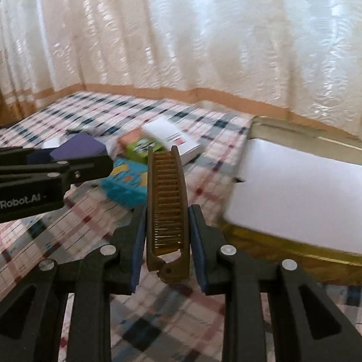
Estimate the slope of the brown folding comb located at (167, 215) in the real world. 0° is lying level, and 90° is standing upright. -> 11 degrees.
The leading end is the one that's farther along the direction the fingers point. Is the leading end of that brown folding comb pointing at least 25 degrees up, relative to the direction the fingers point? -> Yes.
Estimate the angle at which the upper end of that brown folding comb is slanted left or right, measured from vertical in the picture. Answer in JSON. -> {"direction": "left", "degrees": 1}
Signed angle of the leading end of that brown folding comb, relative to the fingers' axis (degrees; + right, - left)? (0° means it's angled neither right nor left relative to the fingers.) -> -1
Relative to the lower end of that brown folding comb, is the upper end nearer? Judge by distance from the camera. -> No.
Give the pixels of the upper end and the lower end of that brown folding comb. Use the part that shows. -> (166, 146) and (168, 283)
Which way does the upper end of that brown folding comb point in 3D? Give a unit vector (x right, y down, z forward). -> (-0.06, -0.82, 0.58)
